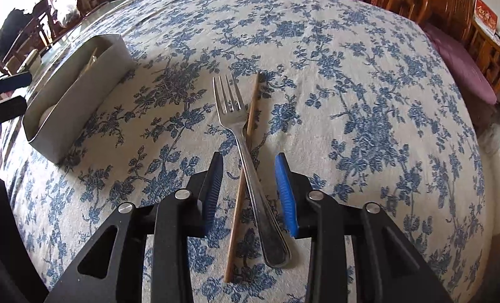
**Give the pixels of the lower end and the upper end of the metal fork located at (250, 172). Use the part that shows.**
(282, 266) and (220, 75)

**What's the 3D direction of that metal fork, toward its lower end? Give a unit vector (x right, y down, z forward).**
x=0.28, y=0.85, z=-0.44

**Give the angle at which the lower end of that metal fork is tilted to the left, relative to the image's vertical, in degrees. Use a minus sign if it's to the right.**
-18

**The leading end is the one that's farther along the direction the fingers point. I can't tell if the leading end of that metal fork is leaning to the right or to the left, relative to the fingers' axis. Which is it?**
To the left.

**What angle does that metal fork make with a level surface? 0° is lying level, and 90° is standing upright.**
0°.

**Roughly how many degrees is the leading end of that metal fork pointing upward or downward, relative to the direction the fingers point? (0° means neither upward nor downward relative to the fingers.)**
Upward by 36°.

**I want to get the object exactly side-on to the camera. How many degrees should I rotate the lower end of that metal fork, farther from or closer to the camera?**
Turn it farther from the camera by 27°.

